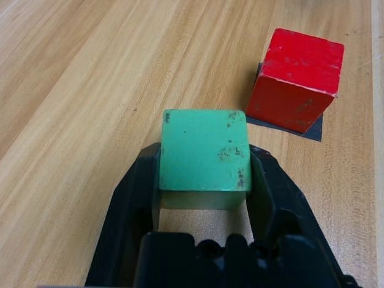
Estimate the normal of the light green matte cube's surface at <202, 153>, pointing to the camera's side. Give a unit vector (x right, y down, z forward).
x=0.02, y=-0.40, z=-0.92
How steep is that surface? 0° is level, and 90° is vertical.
4°
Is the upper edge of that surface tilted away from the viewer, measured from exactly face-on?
yes
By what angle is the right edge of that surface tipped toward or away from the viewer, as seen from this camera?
away from the viewer by 3°
